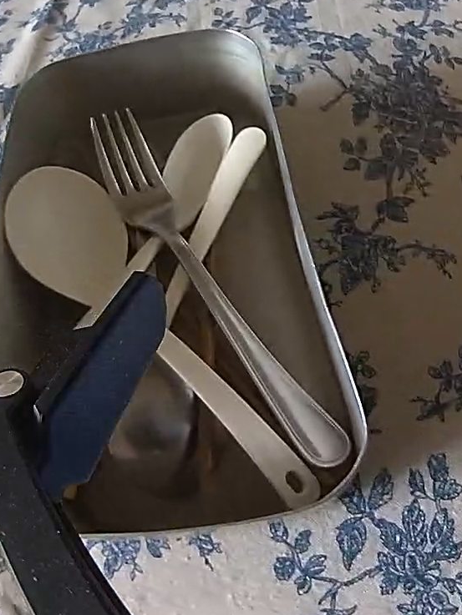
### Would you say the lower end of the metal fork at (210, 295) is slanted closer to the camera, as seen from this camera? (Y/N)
Y

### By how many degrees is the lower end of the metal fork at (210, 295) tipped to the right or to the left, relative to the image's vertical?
35 degrees to the right

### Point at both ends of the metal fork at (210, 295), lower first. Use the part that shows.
(342, 461) and (99, 113)

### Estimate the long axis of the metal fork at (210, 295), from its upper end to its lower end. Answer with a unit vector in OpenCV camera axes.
(0.54, 0.76, -0.36)

